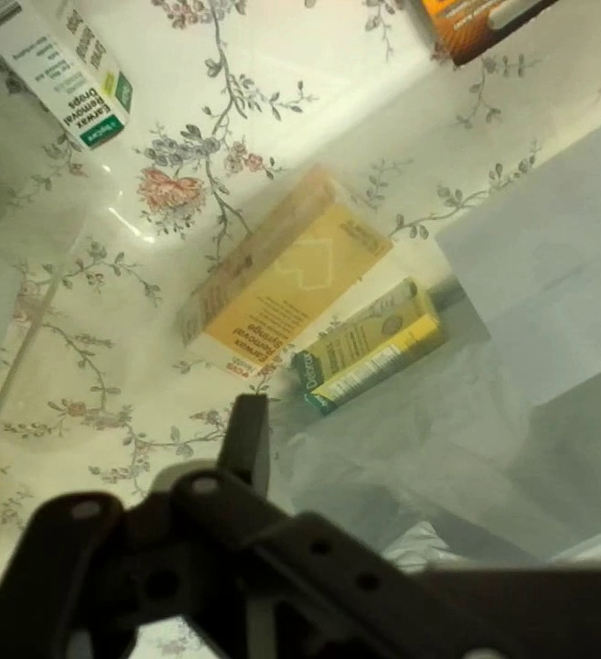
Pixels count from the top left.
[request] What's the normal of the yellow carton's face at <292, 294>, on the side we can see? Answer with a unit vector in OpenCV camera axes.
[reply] (0.15, 0.60, -0.79)
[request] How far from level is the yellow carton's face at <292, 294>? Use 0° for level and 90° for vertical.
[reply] 1°
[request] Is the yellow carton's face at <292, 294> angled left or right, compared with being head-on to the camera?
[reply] right
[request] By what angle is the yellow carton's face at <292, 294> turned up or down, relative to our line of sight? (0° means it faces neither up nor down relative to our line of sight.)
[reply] down by 34°
